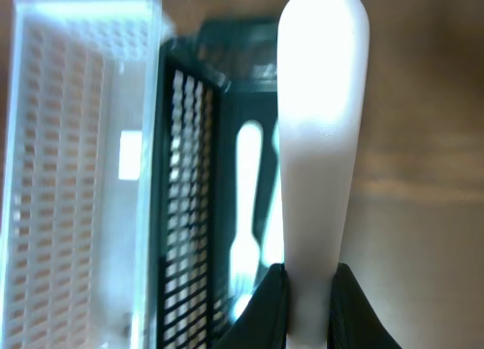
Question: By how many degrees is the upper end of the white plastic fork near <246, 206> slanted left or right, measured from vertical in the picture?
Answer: Right by 3°

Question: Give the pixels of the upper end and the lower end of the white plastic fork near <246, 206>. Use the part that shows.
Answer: <250, 121> and <242, 297>

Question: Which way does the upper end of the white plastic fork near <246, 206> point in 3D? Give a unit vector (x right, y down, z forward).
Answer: (0.05, -1.00, -0.01)

